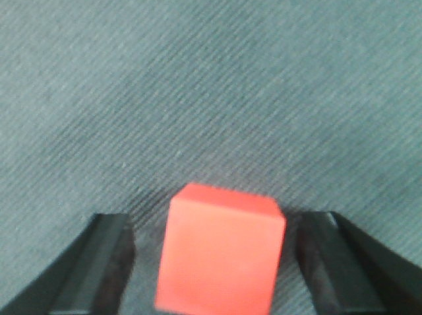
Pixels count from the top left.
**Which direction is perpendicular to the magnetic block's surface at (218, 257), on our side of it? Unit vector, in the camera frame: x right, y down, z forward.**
[-0.08, 0.02, -1.00]

